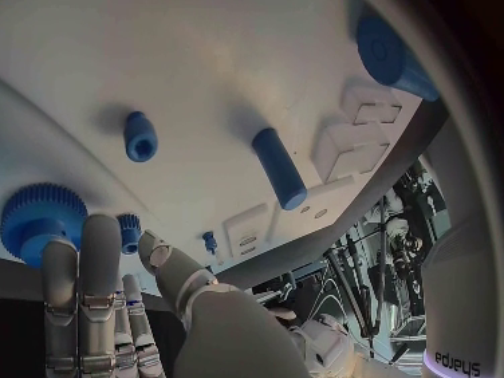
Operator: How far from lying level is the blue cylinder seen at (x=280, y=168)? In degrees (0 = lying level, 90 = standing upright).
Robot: 88°.
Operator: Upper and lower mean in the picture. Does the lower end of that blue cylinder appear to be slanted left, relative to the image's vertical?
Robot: Nope.
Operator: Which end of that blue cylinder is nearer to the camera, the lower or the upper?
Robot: The lower end.
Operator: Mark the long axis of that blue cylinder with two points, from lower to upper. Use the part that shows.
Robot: (x=297, y=206) and (x=260, y=132)
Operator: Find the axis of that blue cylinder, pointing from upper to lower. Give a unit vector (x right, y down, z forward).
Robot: (0.42, 0.79, -0.44)
